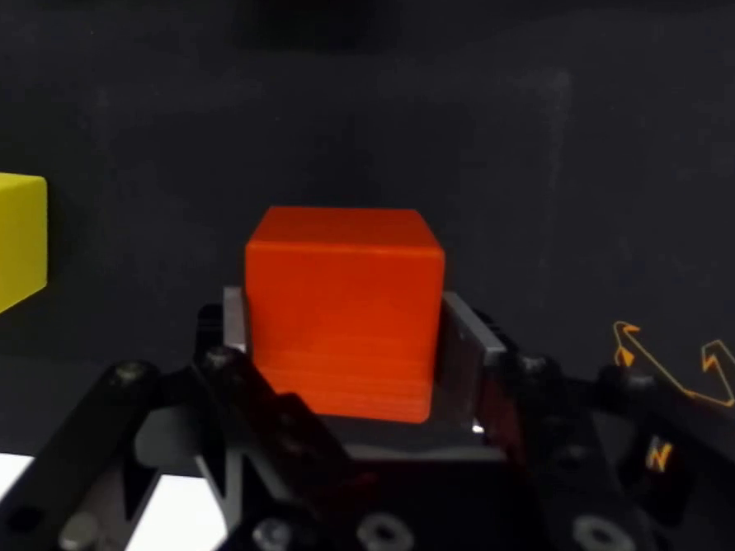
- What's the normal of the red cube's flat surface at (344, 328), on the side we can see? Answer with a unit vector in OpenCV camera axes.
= (0.00, 0.23, -0.97)
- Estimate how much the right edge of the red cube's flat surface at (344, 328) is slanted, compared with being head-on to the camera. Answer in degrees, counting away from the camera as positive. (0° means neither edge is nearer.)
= -3
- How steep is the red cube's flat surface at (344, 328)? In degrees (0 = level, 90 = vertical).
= 3°.
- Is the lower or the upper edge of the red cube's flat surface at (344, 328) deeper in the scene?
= The lower edge.
